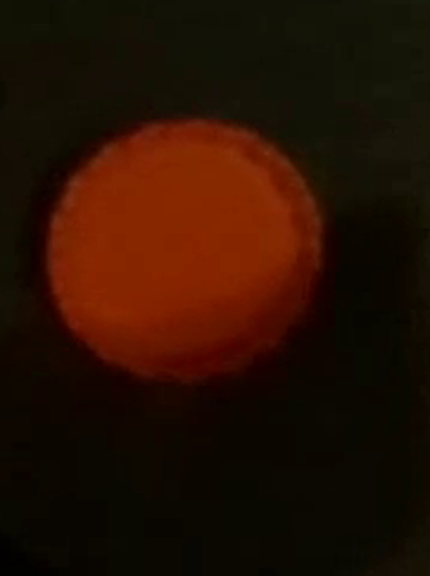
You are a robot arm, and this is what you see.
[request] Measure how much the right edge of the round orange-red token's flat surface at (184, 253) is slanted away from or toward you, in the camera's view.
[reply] 7 deg away
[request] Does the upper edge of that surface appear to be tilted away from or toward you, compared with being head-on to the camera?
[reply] toward
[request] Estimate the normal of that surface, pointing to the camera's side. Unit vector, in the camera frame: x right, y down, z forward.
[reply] (0.13, 0.33, -0.94)
